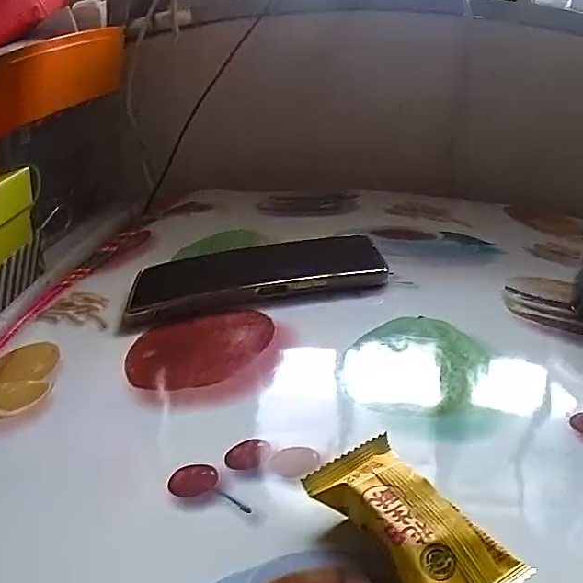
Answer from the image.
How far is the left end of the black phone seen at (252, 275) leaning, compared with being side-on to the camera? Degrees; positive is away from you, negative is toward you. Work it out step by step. Ends: left (120, 306); right (388, 258)
Axis, right to left (right, down, forward): x=-0.99, y=0.11, z=-0.10
Result: -2
